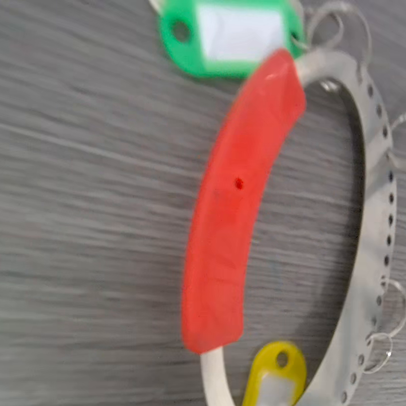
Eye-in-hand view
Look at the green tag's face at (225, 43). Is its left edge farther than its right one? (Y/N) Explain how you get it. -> Normal (right, down, forward): (0.29, -0.14, -0.95)
Result: N
